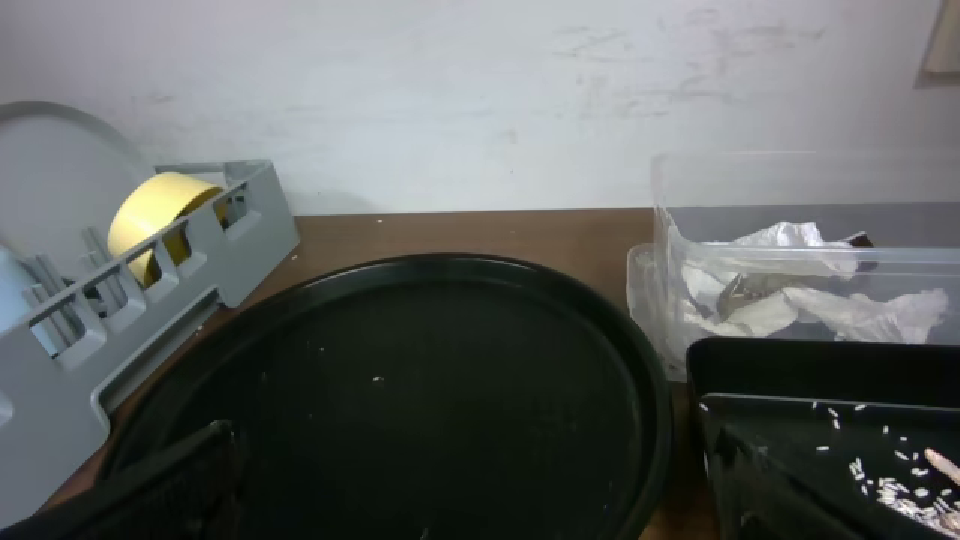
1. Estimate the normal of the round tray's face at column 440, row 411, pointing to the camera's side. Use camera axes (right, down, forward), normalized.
[-0.09, -0.86, -0.50]
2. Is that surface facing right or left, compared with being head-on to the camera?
Left
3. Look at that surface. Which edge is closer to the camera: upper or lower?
Lower
